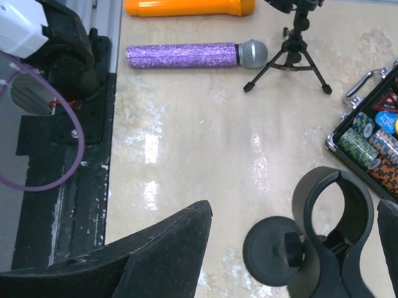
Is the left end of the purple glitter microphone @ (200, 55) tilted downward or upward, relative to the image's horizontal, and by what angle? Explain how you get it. Ends: left (126, 57); right (267, 54)
Result: 1° downward
